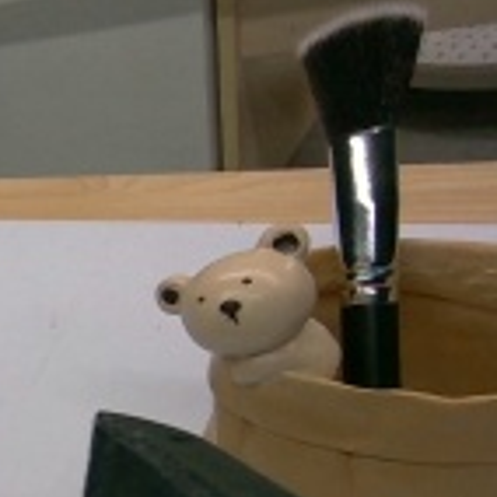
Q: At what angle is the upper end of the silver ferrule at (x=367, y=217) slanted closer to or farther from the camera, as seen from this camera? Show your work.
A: Ends: upper (x=361, y=131); lower (x=373, y=301)
Axis, lower to upper (right, down, forward): (-0.11, -0.98, 0.15)
Result: Farther by 9 degrees
